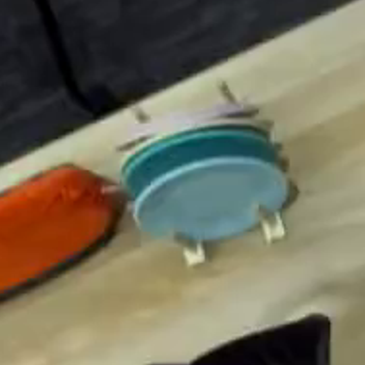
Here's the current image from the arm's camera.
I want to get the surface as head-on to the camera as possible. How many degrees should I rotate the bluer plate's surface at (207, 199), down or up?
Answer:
turn it up by 58 deg
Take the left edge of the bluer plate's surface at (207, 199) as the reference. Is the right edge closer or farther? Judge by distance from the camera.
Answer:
farther
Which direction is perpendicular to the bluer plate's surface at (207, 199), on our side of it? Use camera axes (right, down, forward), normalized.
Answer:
[0.18, 0.82, -0.55]
